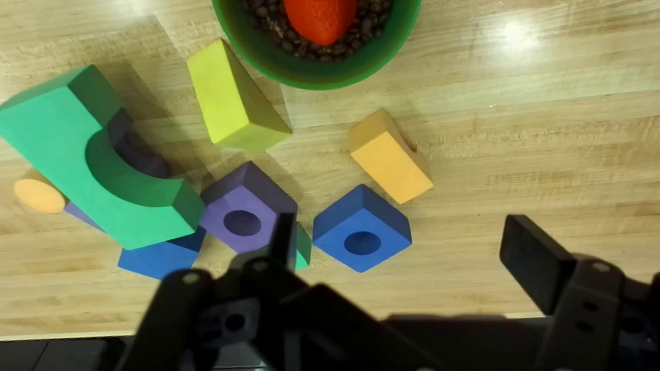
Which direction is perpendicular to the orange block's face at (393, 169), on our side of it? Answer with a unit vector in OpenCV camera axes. (-0.07, 0.65, -0.76)
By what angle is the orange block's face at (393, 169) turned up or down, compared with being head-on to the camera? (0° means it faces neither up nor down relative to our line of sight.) down by 38°
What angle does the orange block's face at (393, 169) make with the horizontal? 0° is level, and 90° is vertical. 2°
